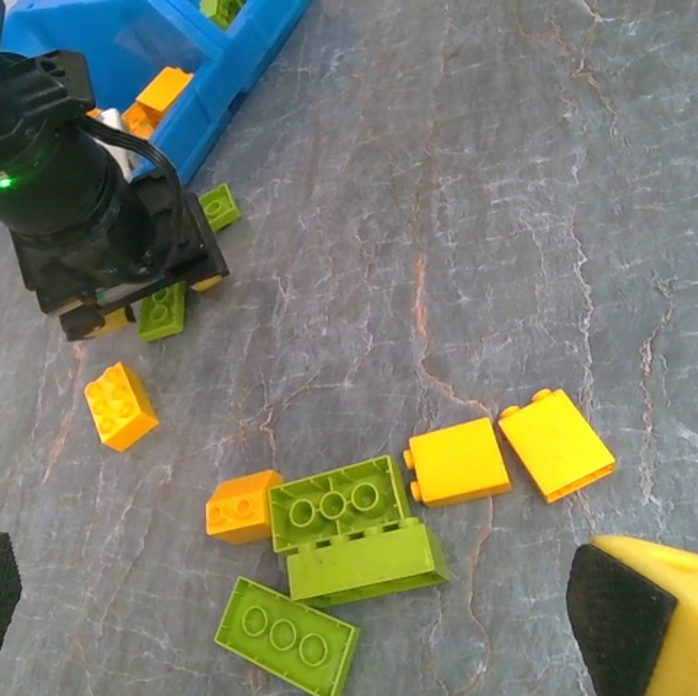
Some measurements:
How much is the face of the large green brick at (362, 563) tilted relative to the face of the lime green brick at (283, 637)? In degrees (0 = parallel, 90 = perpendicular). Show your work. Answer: Normal (right, down, forward): x=-0.32, y=-0.45, z=-0.83
Other normal: x=-0.34, y=-0.46, z=-0.82
Result: 1°.
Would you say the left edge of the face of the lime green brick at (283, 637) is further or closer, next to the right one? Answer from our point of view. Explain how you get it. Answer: Normal (right, down, forward): x=-0.34, y=-0.46, z=-0.82
Result: Further.
